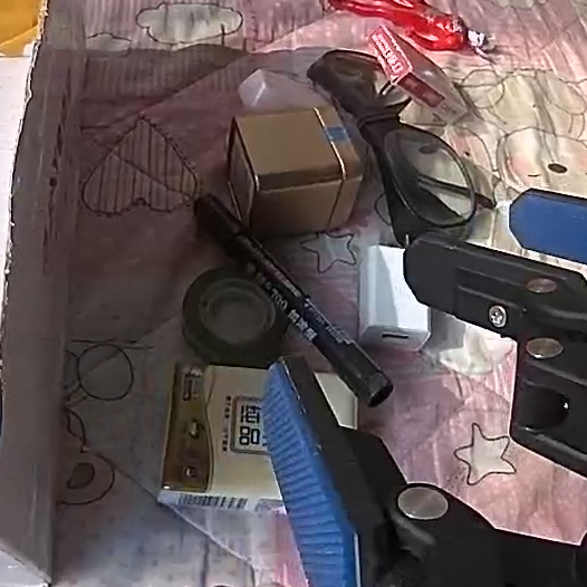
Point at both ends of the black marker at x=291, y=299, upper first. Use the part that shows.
x=197, y=197 and x=384, y=402
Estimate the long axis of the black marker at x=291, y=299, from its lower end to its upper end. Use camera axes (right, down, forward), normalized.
[-0.59, -0.63, 0.51]
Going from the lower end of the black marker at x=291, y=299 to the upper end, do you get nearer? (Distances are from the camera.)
No
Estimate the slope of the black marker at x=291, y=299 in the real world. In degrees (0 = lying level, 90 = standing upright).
12 degrees
